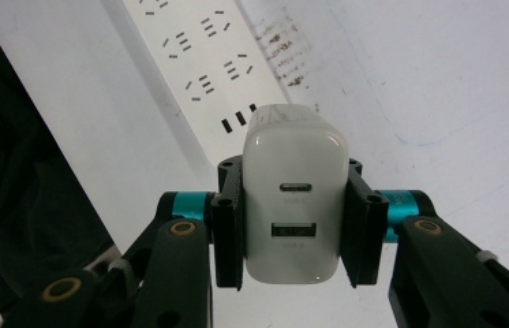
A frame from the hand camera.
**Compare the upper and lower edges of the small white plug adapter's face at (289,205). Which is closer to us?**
upper

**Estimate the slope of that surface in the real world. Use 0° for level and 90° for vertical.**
12°

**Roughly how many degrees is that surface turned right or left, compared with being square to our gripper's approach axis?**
left by 1°

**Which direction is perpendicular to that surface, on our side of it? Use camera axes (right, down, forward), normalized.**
x=-0.01, y=0.28, z=-0.96

